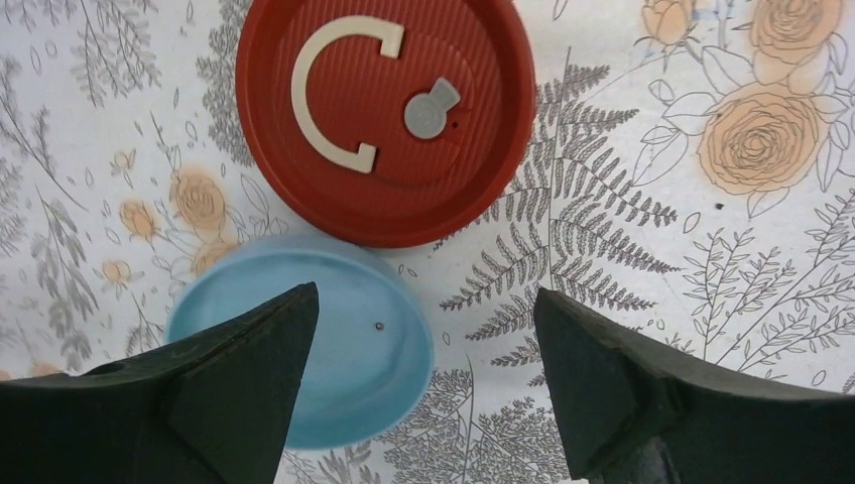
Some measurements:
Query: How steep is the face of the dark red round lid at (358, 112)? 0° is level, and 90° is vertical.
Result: 2°
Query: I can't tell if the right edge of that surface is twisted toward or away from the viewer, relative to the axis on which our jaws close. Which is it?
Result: Toward
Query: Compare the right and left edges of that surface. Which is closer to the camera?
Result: Right
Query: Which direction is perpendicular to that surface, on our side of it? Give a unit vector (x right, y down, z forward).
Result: x=-0.17, y=0.34, z=-0.93
